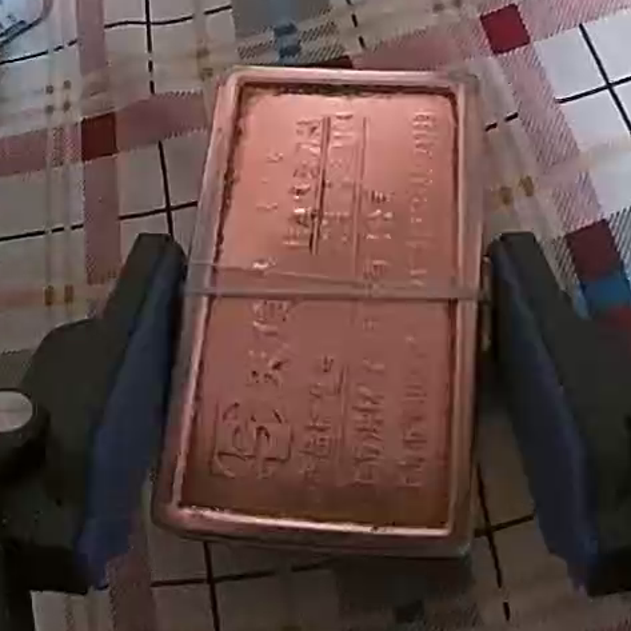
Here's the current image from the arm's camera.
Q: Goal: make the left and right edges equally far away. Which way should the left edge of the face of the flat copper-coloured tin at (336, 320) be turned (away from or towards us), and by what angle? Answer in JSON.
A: {"turn": "towards", "degrees": 5}
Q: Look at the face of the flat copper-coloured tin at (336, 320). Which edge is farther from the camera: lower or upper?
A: upper
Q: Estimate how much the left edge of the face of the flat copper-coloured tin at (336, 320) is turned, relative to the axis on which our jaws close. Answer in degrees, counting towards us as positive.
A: -6
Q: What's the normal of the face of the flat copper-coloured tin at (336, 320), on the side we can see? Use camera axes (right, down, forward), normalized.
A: x=-0.11, y=-0.26, z=-0.96
